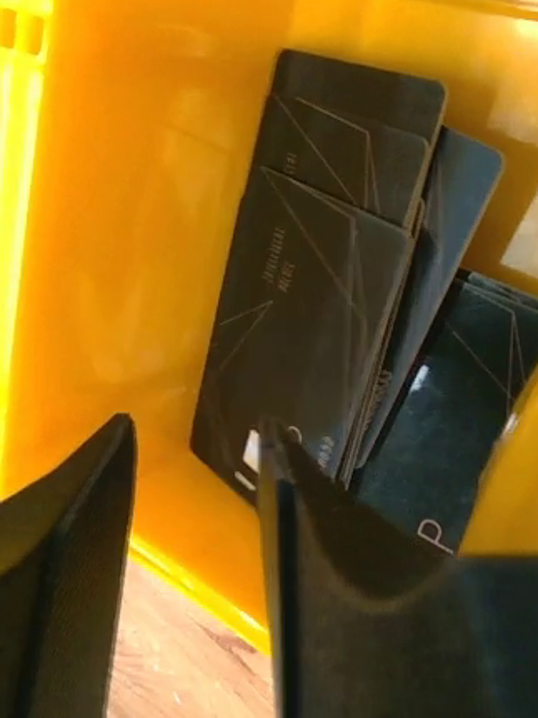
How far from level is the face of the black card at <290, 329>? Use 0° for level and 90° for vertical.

4°

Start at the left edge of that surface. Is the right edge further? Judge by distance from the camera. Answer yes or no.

no

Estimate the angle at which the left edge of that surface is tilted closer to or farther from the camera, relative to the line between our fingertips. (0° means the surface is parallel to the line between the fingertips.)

farther from the camera by 41°

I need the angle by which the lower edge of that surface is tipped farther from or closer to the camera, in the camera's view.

farther from the camera by 11°

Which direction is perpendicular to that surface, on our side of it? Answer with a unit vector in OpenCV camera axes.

(-0.61, 0.19, -0.77)

